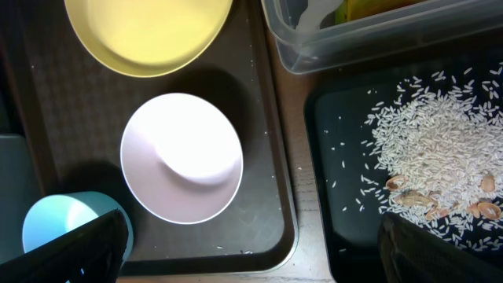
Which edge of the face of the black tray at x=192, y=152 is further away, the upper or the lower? Lower.
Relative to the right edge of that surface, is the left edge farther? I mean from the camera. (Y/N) Y
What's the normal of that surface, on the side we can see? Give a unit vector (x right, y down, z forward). x=-0.20, y=0.13, z=-0.97
